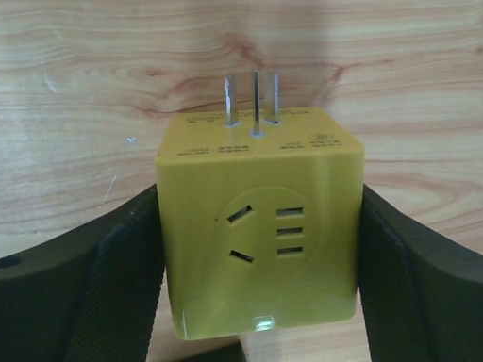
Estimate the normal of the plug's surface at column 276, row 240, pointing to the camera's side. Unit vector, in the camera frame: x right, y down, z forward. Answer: [0.05, 0.33, -0.94]
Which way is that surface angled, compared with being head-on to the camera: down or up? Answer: down
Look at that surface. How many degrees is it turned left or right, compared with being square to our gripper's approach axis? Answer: right by 10 deg
